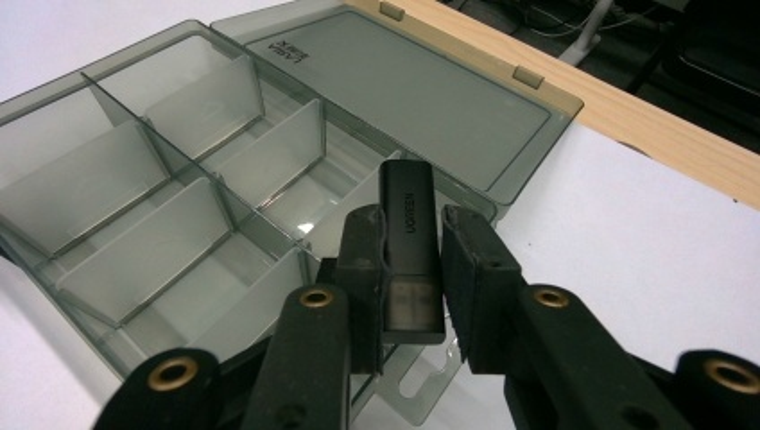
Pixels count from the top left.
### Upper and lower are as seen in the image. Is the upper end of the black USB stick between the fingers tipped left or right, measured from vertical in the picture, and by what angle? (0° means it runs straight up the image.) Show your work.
Ends: upper x=408, y=160; lower x=414, y=343
Result: Left by 2°.

